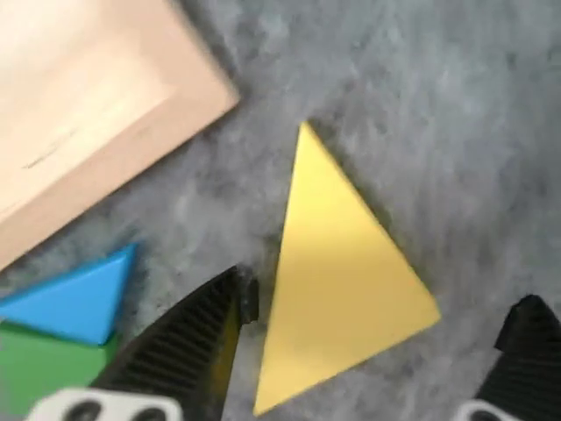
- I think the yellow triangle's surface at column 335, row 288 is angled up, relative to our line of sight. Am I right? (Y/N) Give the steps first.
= Normal (right, down, forward): x=-0.02, y=0.43, z=-0.90
Result: N
